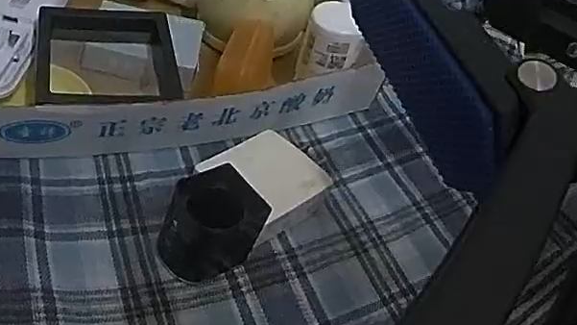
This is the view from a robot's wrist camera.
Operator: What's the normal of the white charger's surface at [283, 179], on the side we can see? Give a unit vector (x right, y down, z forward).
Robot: (0.31, -0.63, -0.71)
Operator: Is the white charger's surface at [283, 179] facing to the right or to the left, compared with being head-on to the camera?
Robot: right
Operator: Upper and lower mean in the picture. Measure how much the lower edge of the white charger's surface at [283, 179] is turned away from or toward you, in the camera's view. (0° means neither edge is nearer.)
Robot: toward by 40°
